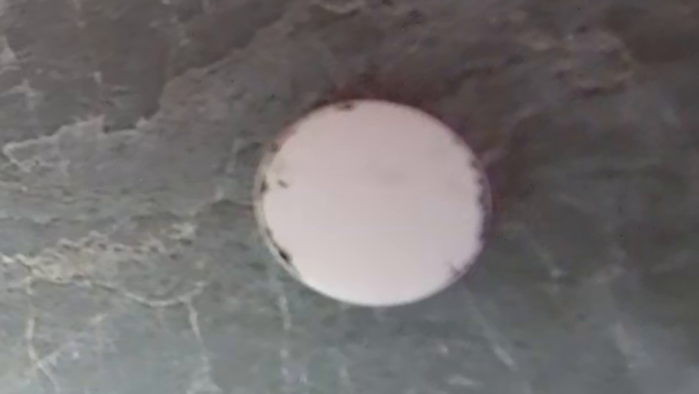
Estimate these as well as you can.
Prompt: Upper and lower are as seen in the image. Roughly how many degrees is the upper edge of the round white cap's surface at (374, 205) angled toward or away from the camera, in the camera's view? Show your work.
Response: Normal (right, down, forward): x=0.06, y=0.05, z=-1.00
Result: 3° toward

